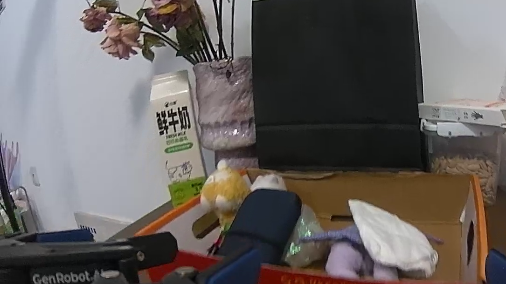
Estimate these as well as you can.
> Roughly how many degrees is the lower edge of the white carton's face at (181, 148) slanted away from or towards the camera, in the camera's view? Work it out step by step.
Normal (right, down, forward): x=0.10, y=0.16, z=-0.98
Result: Away by 10°
